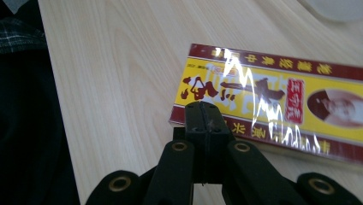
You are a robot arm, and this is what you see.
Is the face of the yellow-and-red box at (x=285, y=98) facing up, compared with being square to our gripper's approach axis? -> Yes.
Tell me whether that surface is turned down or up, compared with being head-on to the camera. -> Up.
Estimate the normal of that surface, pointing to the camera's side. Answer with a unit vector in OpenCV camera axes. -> (-0.14, -0.31, -0.94)
